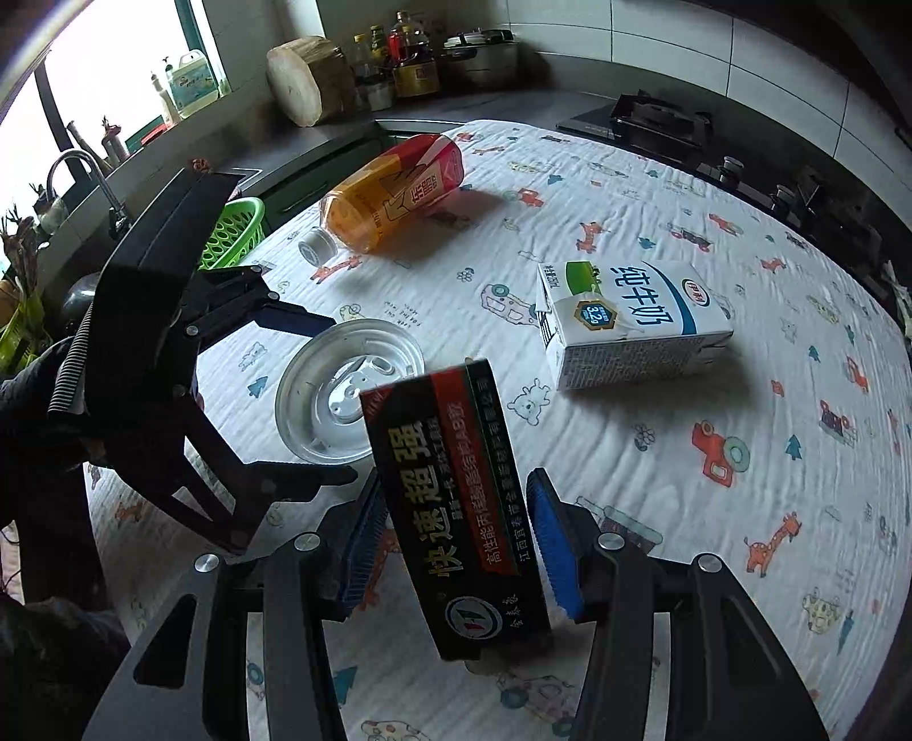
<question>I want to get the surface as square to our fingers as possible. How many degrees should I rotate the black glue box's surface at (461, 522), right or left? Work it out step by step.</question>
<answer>Normal (right, down, forward): (-0.03, -0.05, -1.00)
Fingers: (0.00, -0.21, 0.98)
Result: turn it 2° right</answer>
